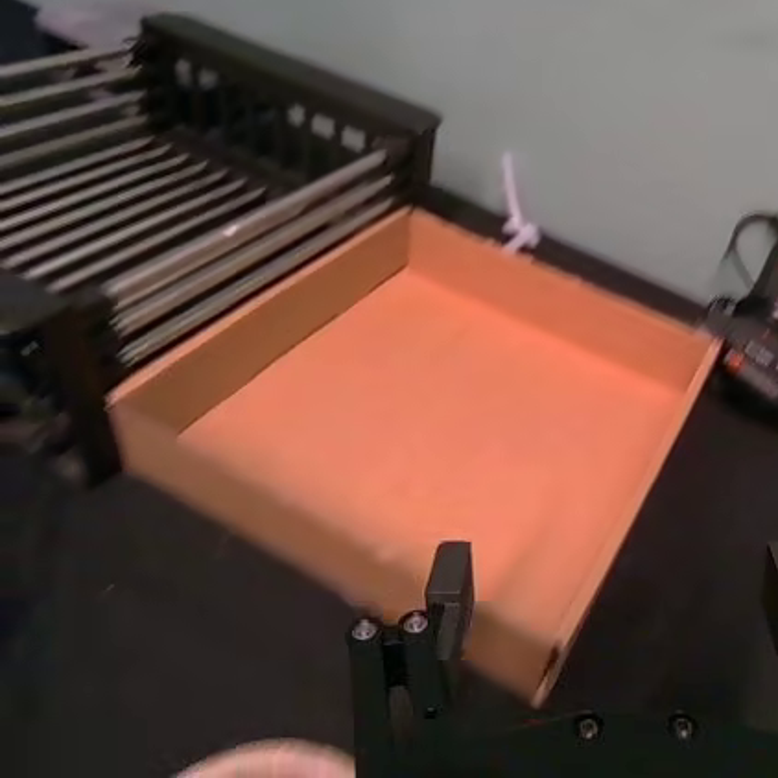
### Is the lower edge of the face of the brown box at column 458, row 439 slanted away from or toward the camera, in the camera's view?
toward

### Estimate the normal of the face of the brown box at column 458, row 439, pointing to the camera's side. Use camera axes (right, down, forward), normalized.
x=0.02, y=-0.73, z=-0.68

